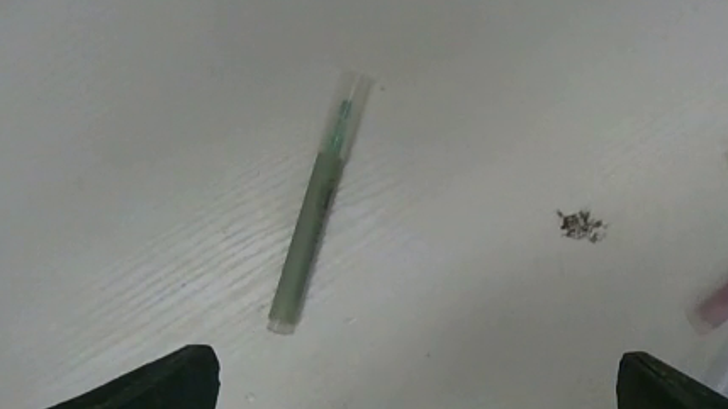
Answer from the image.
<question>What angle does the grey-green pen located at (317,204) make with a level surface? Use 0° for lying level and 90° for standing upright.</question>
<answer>2 degrees</answer>
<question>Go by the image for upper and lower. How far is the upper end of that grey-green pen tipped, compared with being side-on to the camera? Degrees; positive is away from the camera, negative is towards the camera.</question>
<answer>5</answer>
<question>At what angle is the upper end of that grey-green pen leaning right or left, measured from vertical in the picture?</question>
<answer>18 degrees right</answer>
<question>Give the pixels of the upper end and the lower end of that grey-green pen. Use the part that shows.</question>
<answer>(360,73) and (276,332)</answer>
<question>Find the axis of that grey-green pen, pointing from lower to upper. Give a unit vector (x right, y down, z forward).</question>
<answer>x=0.31, y=-0.95, z=0.10</answer>
